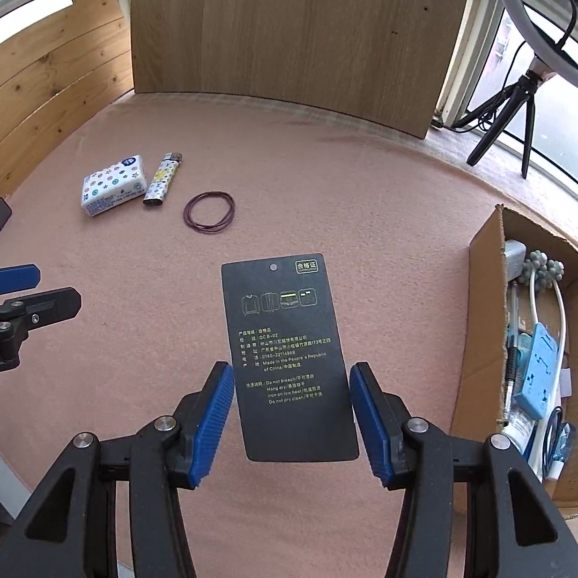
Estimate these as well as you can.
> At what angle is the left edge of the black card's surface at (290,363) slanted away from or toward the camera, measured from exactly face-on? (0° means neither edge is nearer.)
toward by 1°
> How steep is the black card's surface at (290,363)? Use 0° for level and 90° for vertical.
12°
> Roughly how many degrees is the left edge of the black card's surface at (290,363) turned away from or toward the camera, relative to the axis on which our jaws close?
toward by 1°
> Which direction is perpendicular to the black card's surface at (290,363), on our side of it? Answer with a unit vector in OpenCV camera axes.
x=0.01, y=-0.27, z=-0.96
